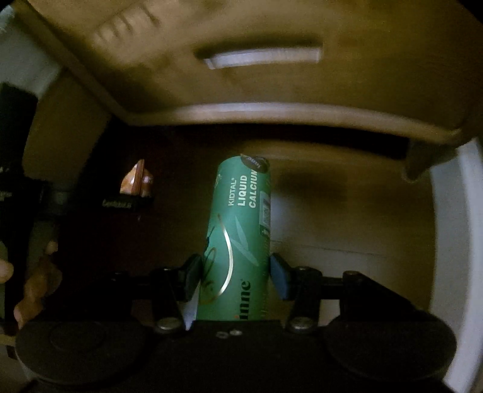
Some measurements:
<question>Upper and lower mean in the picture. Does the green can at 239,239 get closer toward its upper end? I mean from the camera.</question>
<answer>No</answer>
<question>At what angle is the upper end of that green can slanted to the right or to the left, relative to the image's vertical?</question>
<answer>Right by 3°</answer>
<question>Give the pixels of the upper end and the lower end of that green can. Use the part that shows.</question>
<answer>243,154 and 234,322</answer>
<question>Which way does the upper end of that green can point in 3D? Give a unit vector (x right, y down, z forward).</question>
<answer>[0.04, -0.86, 0.51]</answer>
